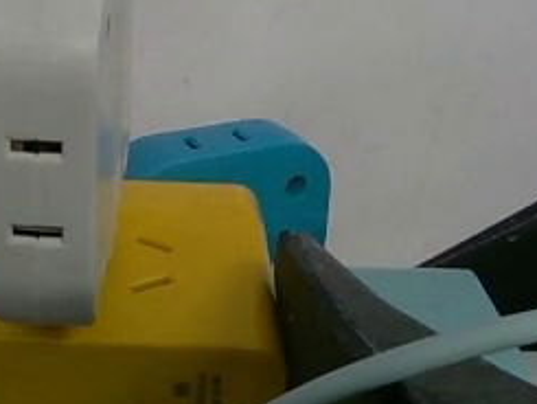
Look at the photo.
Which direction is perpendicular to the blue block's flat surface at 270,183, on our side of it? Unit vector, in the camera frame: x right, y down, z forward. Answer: x=0.50, y=0.39, z=-0.77
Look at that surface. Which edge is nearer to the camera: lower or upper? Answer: Upper.
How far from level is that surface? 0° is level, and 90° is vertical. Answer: 37°.
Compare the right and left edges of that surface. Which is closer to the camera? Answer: Left.
